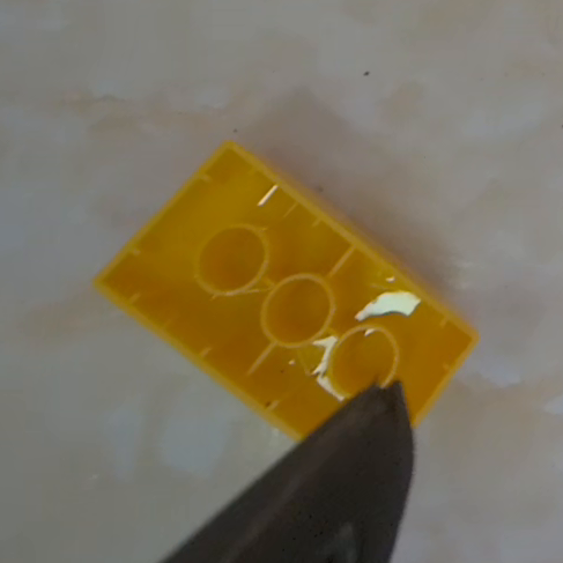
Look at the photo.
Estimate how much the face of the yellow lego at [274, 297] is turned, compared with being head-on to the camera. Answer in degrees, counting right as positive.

-14

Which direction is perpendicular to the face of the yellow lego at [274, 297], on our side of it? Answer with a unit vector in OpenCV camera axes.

x=-0.23, y=0.00, z=-0.97

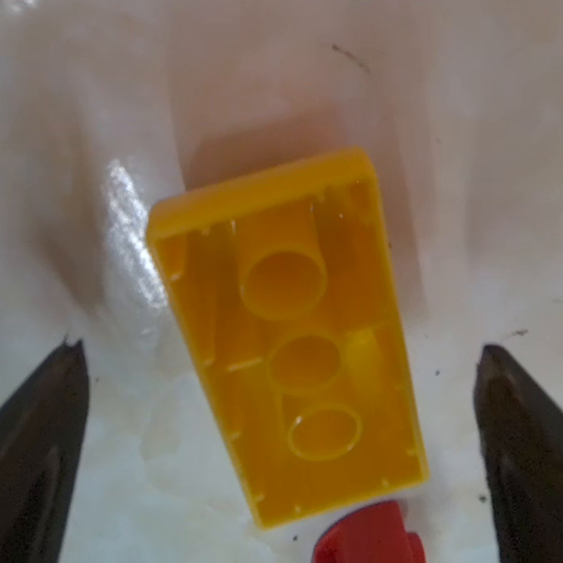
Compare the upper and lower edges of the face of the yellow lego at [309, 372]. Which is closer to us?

The upper edge.

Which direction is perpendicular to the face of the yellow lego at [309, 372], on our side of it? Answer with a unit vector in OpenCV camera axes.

x=0.15, y=0.66, z=-0.74

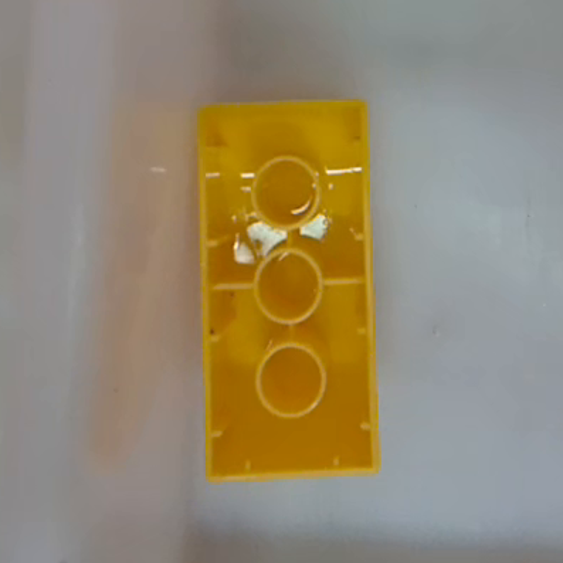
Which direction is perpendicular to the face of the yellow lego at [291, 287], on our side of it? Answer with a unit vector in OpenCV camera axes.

x=-0.06, y=0.12, z=-0.99

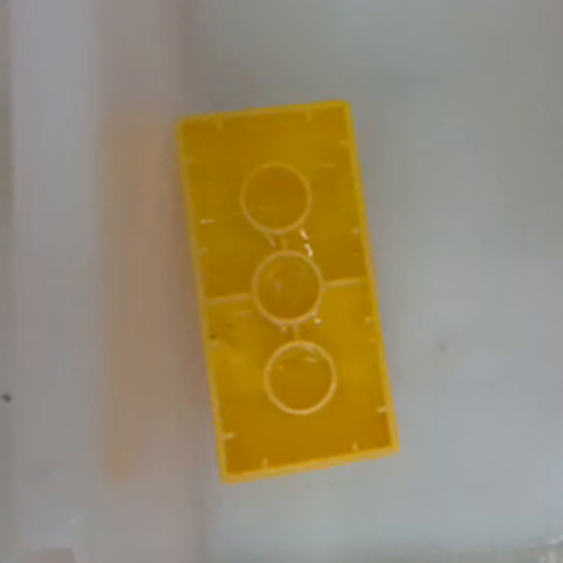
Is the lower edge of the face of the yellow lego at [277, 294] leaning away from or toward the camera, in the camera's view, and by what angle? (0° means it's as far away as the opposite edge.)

9° toward the camera.

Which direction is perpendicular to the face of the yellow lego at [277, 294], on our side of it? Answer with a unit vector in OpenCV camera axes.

x=-0.04, y=-0.16, z=-0.99

